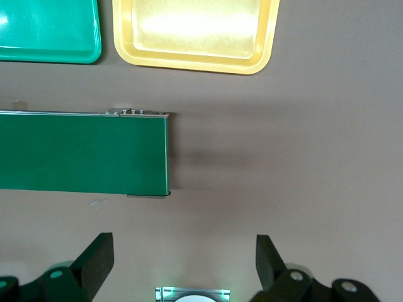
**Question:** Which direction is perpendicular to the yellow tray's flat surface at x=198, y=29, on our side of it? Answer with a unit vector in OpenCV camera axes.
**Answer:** (-0.05, 0.35, -0.94)

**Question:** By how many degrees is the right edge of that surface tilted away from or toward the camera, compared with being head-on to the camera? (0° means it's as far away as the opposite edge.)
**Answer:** 3° toward the camera.

